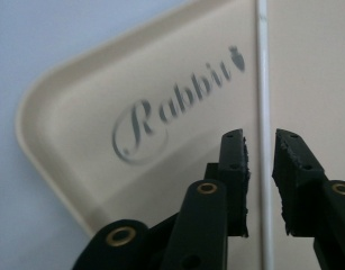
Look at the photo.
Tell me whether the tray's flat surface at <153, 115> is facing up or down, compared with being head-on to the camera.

Up

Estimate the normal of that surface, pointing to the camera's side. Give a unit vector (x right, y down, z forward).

x=-0.05, y=-0.34, z=-0.94

